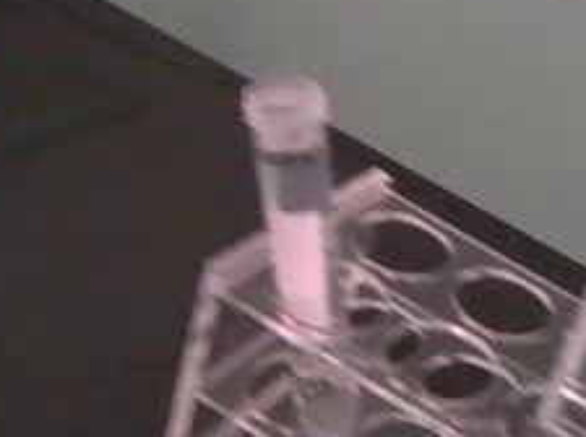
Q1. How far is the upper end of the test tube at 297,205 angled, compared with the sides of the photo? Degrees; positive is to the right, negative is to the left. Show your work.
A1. Ends: upper 287,77; lower 308,334
Result: -5

